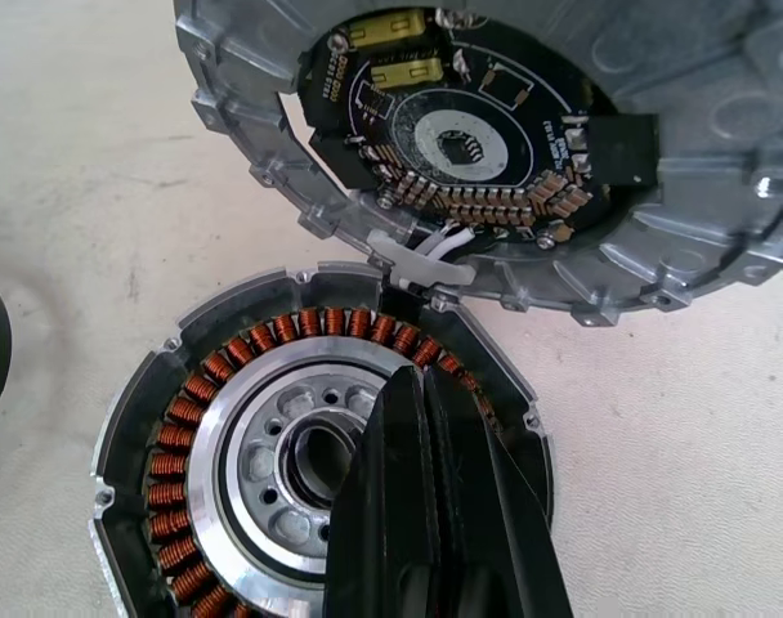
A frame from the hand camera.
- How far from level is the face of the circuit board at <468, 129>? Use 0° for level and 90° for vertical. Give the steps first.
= Normal (right, down, forward): [-0.38, 0.86, -0.34]
Up: [0.09, -0.48, -0.87]
Result: 81 deg.
